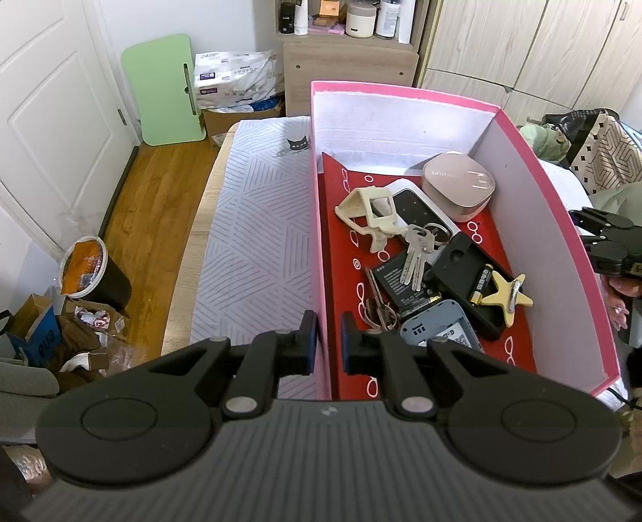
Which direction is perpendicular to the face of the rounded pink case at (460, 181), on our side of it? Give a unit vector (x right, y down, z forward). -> (-0.12, -0.47, -0.87)
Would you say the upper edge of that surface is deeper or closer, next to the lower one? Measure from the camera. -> deeper
